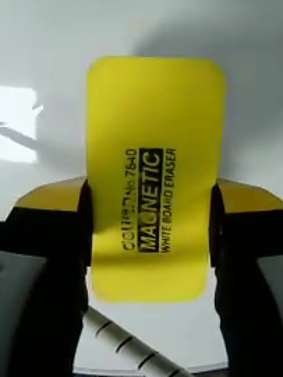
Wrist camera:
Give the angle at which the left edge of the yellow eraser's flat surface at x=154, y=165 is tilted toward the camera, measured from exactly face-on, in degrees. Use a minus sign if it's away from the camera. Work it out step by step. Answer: Normal (right, down, forward): (0.01, 0.34, -0.94)
Result: 3
